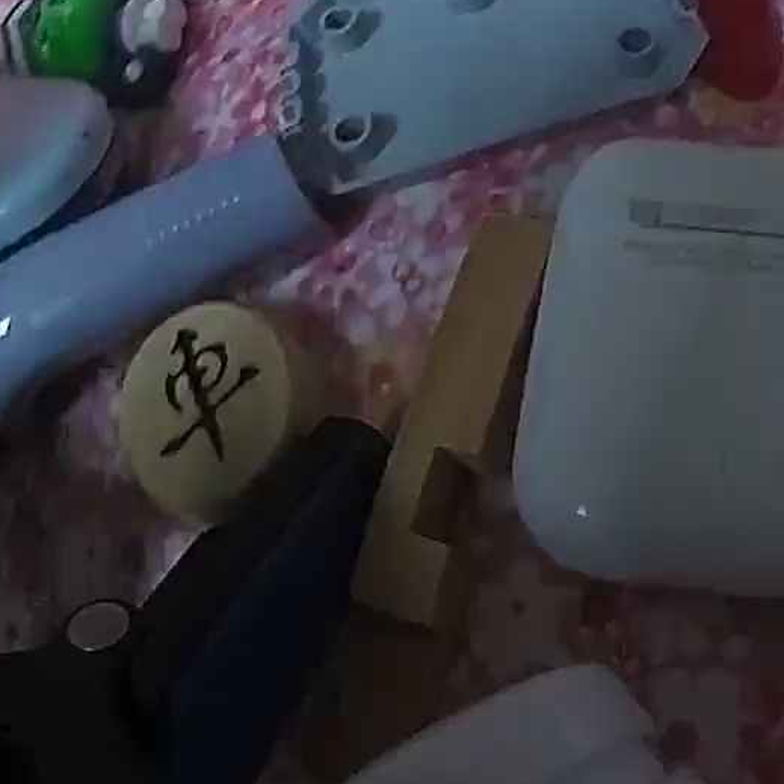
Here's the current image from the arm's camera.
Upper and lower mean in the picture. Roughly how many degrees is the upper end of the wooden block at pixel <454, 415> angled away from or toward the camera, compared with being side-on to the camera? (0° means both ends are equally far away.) 12° away from the camera
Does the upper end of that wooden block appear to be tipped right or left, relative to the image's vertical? right
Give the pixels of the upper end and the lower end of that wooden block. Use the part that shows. <524, 213> and <394, 618>
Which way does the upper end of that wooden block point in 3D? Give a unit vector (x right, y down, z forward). (0.34, -0.92, 0.20)
